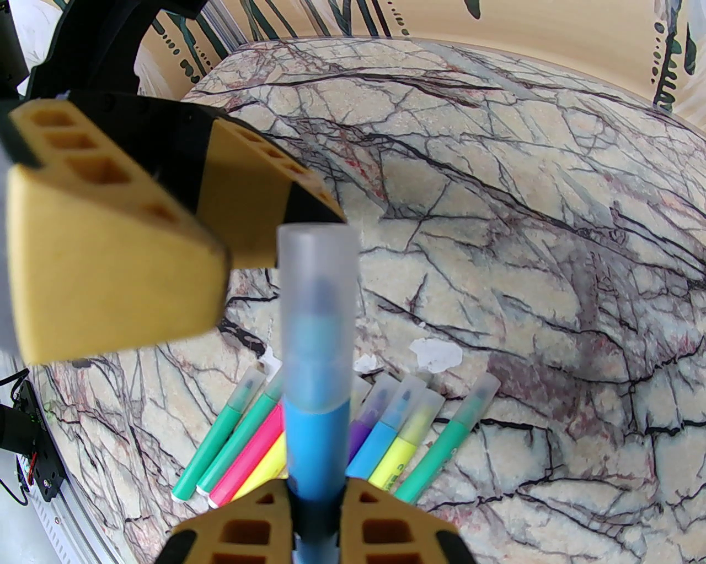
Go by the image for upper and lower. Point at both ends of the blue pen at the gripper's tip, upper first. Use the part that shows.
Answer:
(320, 223) and (313, 563)
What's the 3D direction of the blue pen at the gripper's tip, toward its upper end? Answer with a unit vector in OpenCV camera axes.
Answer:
[0.04, -0.98, -0.21]
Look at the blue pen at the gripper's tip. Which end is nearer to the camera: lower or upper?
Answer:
upper
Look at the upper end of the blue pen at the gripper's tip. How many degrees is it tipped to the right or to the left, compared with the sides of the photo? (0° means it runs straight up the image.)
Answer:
1 deg right
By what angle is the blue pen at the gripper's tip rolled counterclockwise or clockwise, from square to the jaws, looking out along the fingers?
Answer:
2 deg CW
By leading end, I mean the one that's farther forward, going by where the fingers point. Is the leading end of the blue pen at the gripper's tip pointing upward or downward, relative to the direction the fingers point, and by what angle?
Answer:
75 deg up
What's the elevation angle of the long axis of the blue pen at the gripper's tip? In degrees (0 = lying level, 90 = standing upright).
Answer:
36 deg
